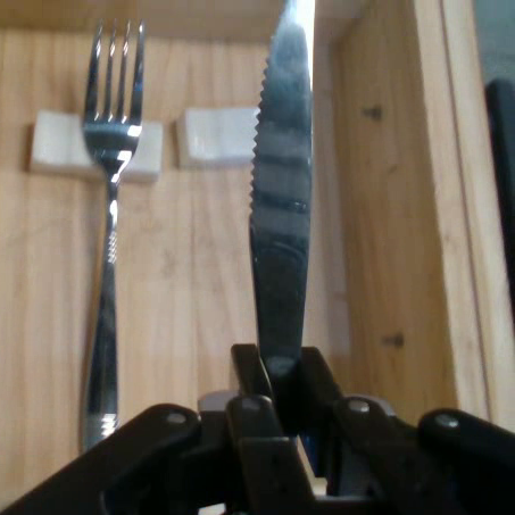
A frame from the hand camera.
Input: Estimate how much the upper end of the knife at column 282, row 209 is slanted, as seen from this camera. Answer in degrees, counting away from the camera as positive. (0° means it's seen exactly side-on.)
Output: -5
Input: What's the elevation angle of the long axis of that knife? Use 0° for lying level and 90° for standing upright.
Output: 24 deg
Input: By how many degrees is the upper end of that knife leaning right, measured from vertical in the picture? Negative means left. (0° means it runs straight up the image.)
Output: 2
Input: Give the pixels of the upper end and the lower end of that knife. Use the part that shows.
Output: column 291, row 0 and column 274, row 405
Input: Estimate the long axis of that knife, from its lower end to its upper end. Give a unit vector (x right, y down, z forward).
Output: [0.03, -0.99, -0.15]
